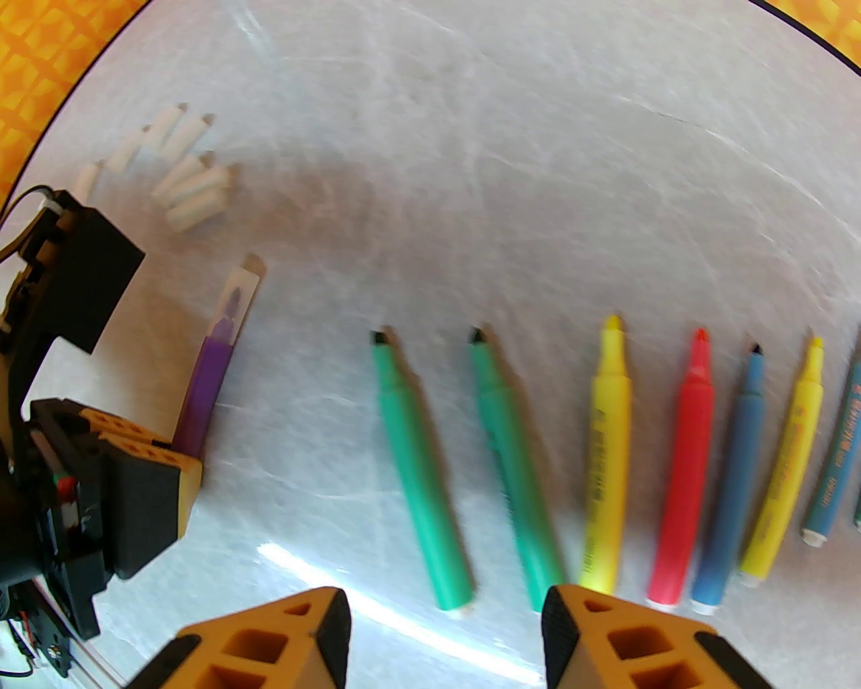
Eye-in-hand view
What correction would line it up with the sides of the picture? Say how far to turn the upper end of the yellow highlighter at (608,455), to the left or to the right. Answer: turn it left by 3°
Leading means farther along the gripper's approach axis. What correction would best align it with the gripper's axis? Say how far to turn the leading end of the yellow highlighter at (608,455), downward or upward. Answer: turn it down by 53°
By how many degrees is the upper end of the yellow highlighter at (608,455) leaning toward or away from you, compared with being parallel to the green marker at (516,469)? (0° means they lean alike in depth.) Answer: away by 7°
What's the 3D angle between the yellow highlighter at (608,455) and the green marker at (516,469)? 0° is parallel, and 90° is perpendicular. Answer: 20°
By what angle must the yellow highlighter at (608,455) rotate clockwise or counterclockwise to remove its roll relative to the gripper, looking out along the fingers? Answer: turn it CCW by 6°
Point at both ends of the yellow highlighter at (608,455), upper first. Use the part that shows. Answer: (610,315) and (594,593)
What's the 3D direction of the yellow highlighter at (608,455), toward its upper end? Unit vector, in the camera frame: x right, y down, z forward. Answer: (0.07, -0.97, 0.22)
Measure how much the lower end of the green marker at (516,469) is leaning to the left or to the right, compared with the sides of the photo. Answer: right by 16°
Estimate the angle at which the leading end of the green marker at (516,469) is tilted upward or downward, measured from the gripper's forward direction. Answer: up by 53°
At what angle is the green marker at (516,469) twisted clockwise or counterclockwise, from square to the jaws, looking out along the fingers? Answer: CCW by 19°
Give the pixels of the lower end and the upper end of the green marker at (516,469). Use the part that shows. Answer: (553,607) and (474,329)
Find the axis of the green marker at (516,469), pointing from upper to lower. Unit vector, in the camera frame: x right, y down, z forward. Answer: (0.27, 0.94, -0.22)
